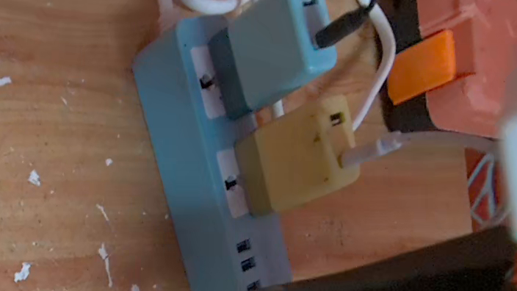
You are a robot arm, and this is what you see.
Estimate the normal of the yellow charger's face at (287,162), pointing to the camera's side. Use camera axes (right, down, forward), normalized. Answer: [-0.47, 0.08, -0.88]
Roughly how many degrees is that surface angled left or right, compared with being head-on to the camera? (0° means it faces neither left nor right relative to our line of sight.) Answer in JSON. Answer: {"direction": "left", "degrees": 26}
